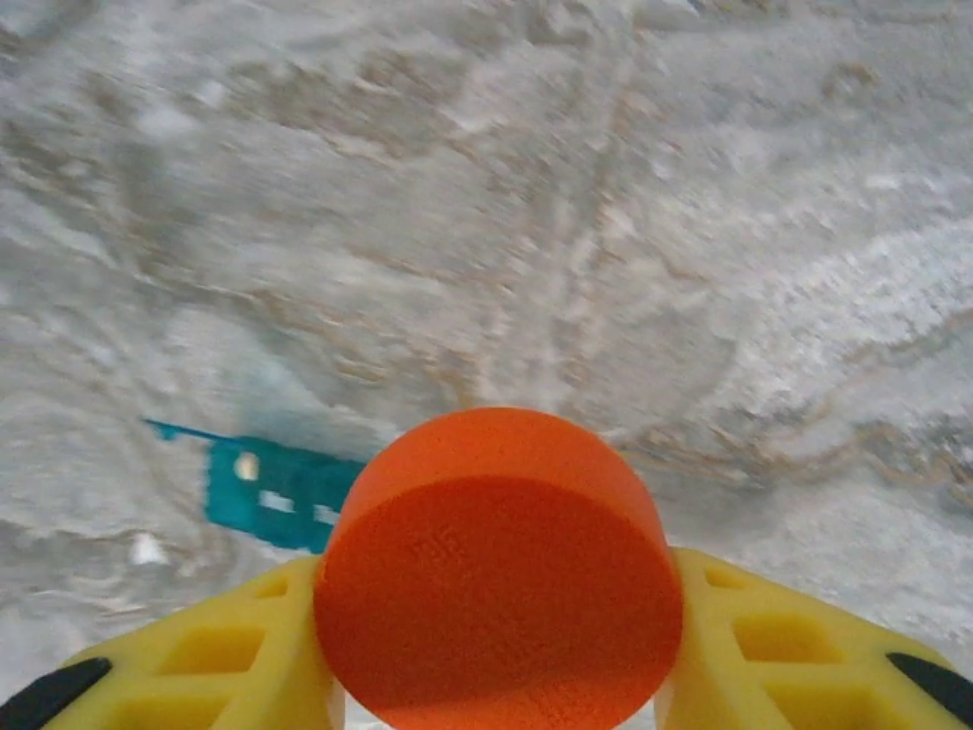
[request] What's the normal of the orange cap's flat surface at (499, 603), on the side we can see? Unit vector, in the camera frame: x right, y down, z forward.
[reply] [-0.05, 0.34, -0.94]
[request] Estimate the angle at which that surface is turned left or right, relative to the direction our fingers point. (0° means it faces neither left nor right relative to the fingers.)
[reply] left by 3°
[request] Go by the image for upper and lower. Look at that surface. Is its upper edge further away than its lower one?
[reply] no
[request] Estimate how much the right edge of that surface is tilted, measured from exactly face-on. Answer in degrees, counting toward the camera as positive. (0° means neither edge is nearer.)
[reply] 3
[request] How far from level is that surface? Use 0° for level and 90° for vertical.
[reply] 22°
